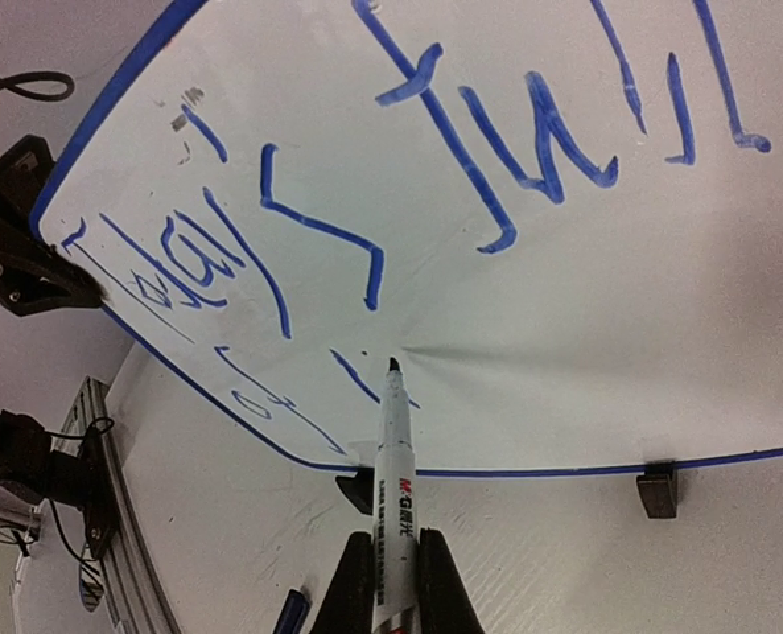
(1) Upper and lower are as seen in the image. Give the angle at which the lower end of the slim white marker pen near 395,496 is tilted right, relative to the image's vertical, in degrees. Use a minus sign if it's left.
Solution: 0
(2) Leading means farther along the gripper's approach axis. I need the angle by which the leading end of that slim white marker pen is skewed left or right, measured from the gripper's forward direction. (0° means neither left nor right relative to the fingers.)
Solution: 0°.
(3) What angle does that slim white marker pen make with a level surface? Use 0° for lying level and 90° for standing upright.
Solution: 21°.
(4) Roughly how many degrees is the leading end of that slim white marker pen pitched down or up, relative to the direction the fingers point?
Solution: 6° up.
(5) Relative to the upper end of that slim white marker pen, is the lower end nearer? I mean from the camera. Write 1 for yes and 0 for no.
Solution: 1
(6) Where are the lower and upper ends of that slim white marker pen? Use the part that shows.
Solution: 394,633 and 396,358
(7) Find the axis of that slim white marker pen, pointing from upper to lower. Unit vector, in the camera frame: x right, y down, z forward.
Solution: [-0.01, 0.53, -0.85]
